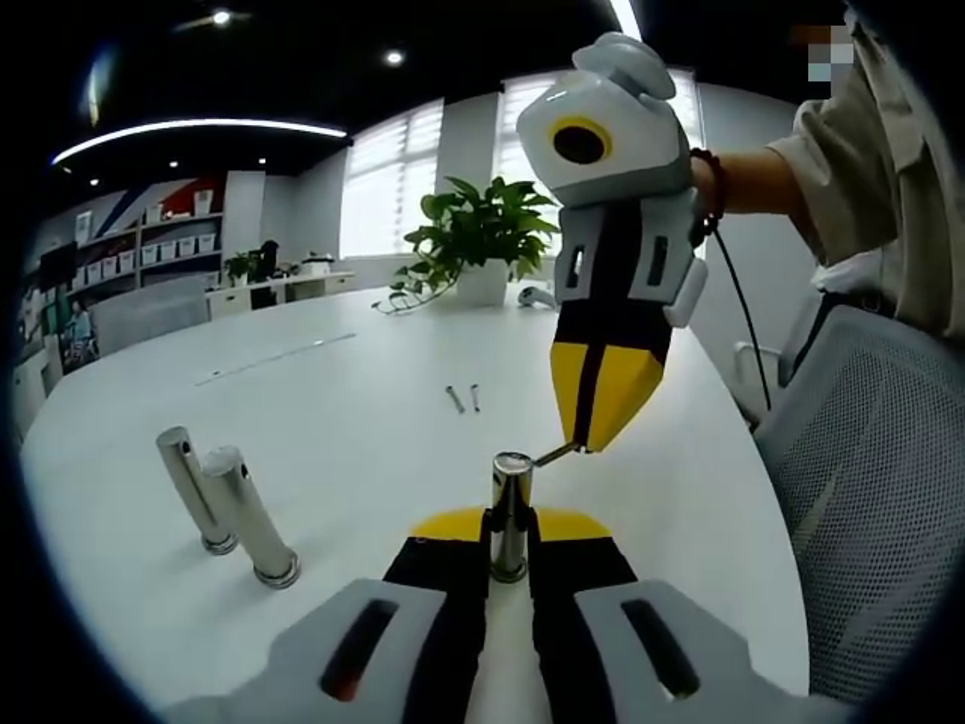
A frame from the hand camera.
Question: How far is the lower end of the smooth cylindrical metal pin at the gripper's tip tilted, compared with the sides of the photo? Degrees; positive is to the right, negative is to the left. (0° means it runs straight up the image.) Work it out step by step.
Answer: Ends: lower (x=505, y=581); upper (x=512, y=452)
Result: -3

